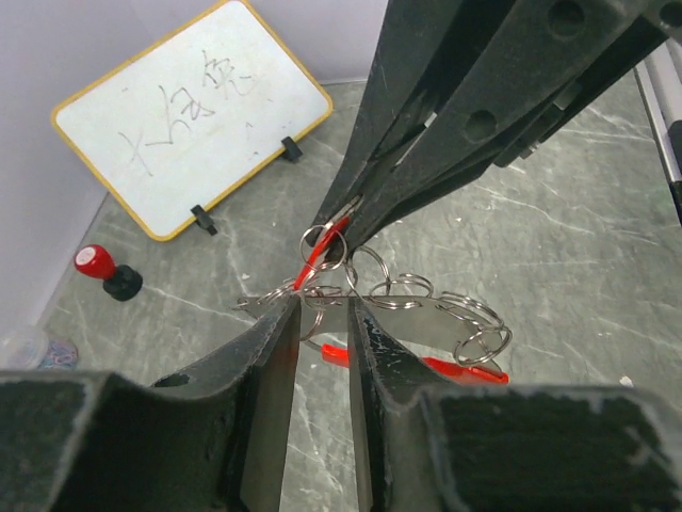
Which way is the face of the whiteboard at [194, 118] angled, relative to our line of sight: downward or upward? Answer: Up.
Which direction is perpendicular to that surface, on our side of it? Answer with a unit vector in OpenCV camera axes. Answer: [0.19, -0.13, -0.97]
